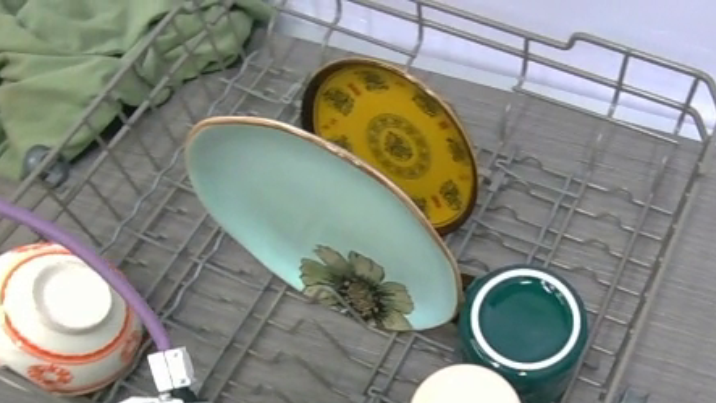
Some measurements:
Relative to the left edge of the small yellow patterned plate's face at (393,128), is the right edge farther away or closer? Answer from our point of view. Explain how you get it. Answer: Normal (right, down, forward): x=-0.50, y=0.60, z=-0.63
Result: closer
